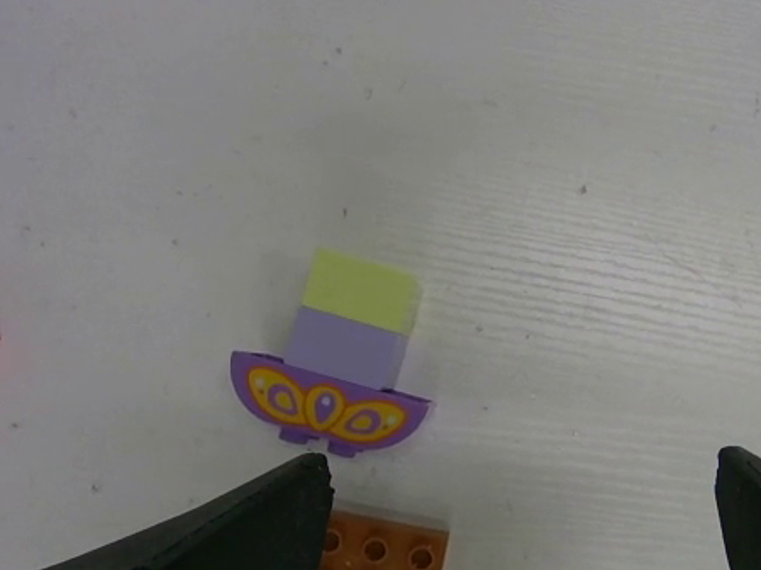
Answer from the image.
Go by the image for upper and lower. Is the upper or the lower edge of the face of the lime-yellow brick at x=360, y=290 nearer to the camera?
Lower
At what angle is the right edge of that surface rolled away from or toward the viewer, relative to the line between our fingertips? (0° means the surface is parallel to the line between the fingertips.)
Away by 6°
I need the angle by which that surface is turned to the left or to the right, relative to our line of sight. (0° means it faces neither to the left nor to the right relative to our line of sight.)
Left by 9°
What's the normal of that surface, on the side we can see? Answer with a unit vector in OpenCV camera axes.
(-0.13, -0.15, -0.98)
